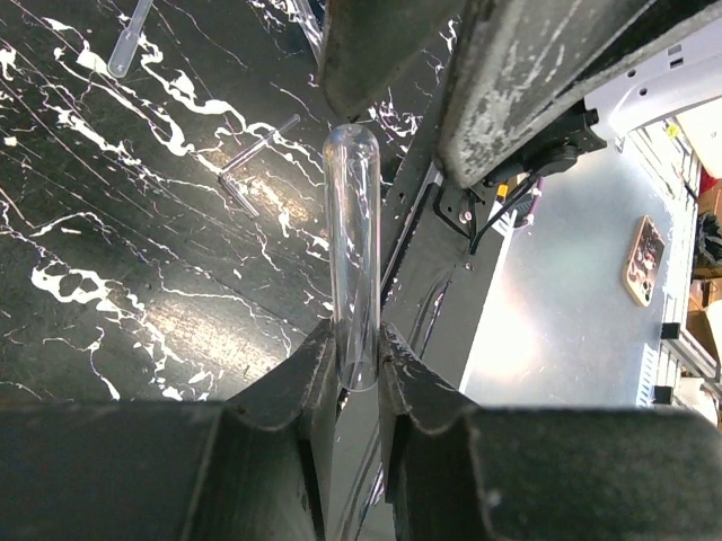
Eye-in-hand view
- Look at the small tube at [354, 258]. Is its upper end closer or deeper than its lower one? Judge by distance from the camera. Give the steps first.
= Ends: upper [351, 124]; lower [358, 390]
Axis, lower to upper (right, down, forward): x=-0.01, y=-0.84, z=-0.55
Result: closer
